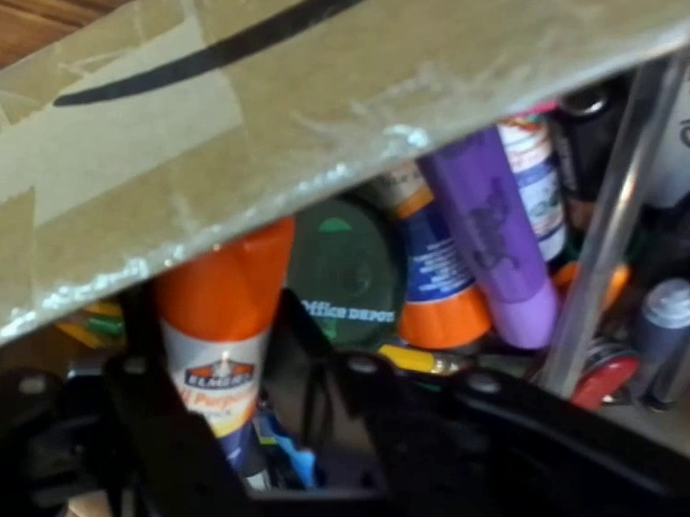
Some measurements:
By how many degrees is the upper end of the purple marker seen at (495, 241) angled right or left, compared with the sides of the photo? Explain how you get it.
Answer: Ends: upper (452, 140); lower (541, 348)
Result: left by 23°
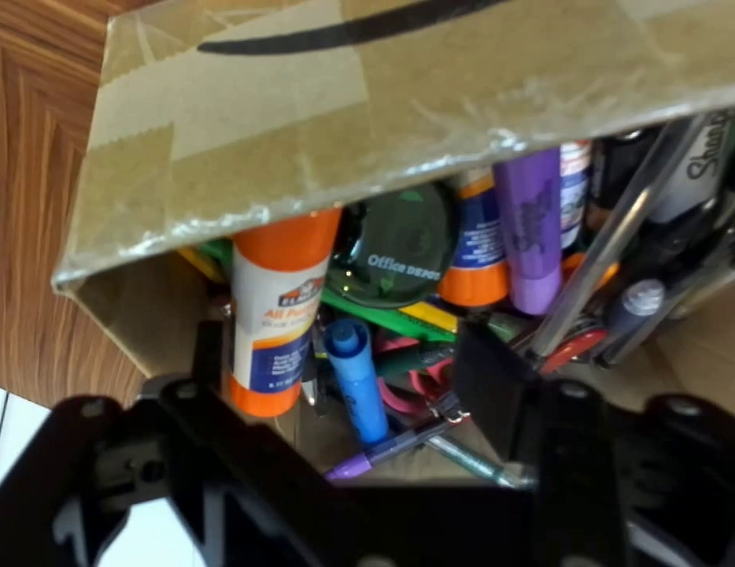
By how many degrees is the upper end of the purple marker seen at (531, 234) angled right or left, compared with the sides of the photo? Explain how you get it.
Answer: Ends: upper (521, 153); lower (541, 314)
Result: left by 7°
